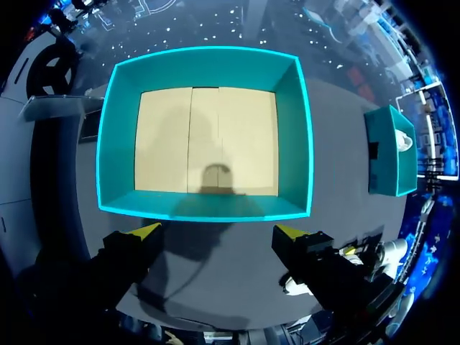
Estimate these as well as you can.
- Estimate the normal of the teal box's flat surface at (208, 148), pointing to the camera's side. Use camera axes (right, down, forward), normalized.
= (0.07, 0.04, -1.00)
